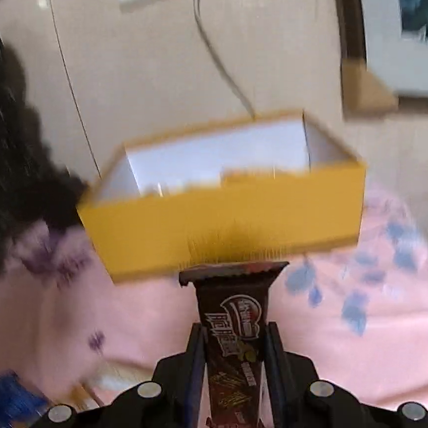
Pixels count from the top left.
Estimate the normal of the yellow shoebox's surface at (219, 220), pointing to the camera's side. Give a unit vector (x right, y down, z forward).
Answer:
x=0.03, y=0.55, z=-0.83
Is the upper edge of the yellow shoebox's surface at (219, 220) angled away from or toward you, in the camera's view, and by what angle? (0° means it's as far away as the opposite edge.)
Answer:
35° toward.
